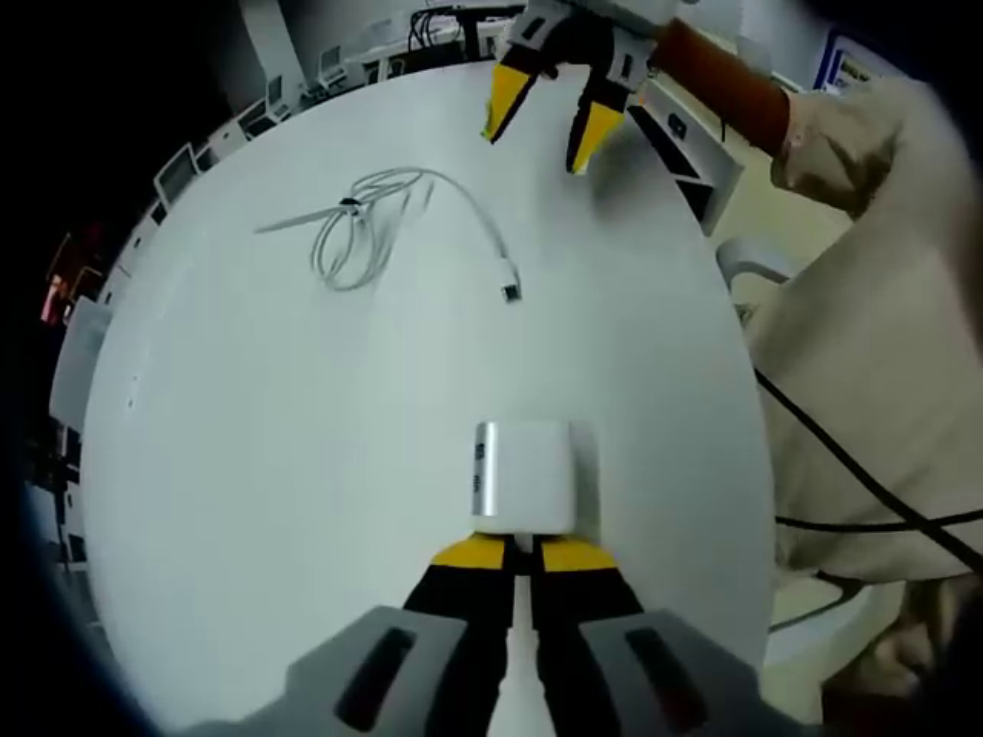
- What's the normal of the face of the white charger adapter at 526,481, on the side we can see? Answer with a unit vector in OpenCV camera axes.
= (-0.12, -0.39, -0.91)
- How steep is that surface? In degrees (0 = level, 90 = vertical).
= 2°.
